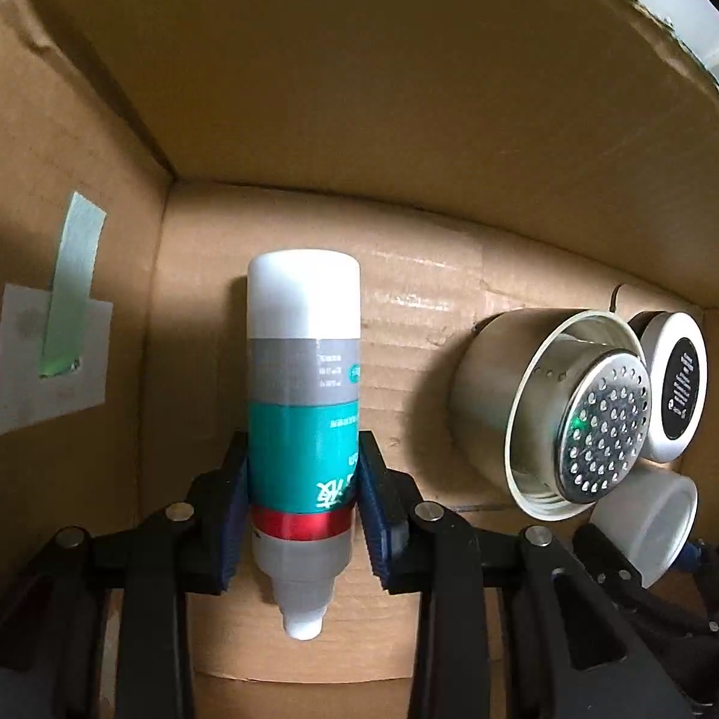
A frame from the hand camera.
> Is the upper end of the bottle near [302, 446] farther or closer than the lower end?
closer
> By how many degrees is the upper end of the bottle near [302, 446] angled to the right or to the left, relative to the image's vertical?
0°
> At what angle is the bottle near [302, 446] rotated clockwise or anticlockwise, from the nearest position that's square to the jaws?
0°
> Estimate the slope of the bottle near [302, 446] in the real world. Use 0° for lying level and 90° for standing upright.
0°
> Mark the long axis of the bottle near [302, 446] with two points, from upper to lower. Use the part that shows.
[303, 249] and [300, 639]
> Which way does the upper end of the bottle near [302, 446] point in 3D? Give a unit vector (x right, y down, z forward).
(0.02, -0.99, -0.12)
